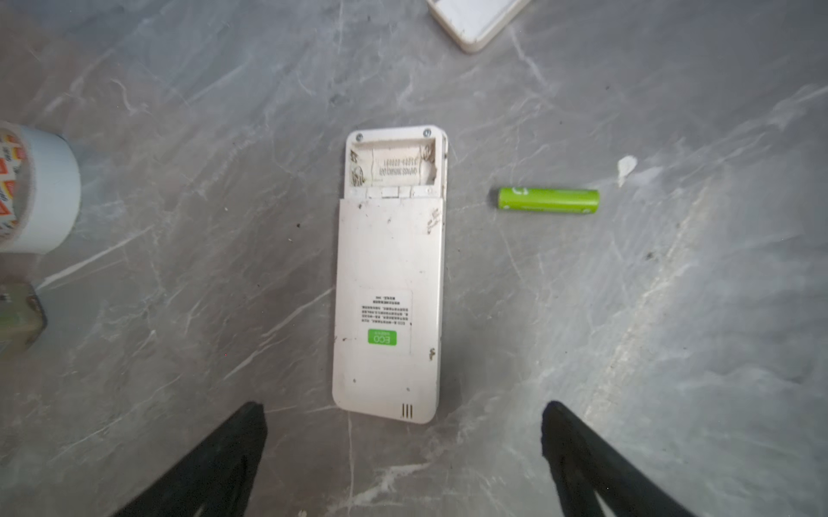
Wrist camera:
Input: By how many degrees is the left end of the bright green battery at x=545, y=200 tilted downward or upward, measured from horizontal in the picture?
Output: 3 degrees up
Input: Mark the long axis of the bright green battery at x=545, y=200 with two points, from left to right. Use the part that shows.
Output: x=498, y=197 and x=598, y=203
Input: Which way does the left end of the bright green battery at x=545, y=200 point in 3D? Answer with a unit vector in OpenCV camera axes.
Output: [-0.98, -0.10, 0.18]
